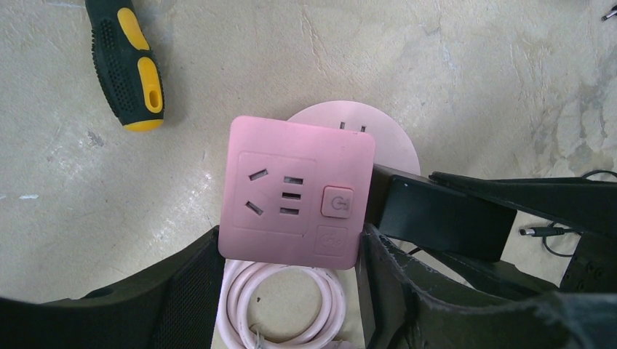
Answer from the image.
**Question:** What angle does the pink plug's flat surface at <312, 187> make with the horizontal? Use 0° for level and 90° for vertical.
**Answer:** 9°

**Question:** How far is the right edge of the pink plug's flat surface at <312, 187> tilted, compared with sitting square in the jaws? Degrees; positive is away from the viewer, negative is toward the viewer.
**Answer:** 4

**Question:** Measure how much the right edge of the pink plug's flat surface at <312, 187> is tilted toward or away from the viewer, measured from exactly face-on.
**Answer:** 5° away

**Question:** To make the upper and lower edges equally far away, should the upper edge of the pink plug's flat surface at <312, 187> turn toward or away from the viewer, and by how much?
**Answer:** turn it 7° away from the viewer

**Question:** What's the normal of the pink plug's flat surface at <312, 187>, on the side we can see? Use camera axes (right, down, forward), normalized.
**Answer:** [0.07, 0.08, -0.99]

